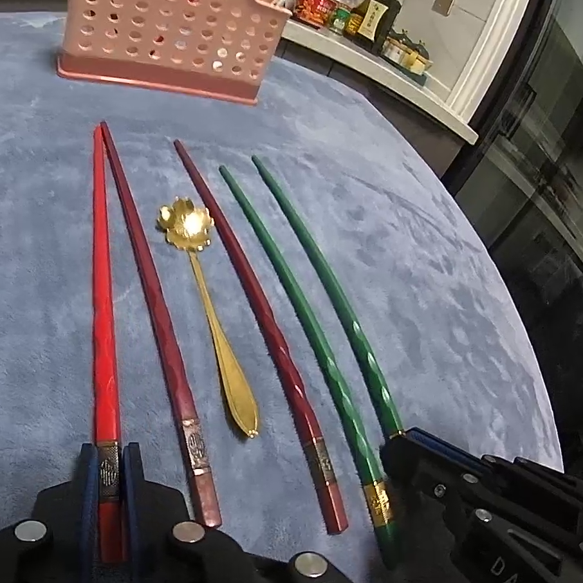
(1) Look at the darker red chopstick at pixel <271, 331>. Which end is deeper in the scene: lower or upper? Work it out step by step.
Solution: Ends: lower <339, 532>; upper <174, 140>
Axis, upper to lower (right, down, forward): x=0.40, y=0.79, z=-0.46
Result: upper
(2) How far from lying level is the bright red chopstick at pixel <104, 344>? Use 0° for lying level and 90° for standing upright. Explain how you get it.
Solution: Ends: upper <98, 126>; lower <111, 563>
Axis, lower to upper (right, down, forward): x=-0.28, y=-0.79, z=0.55
Up: x=0.49, y=-0.60, z=-0.63
Result: 1°
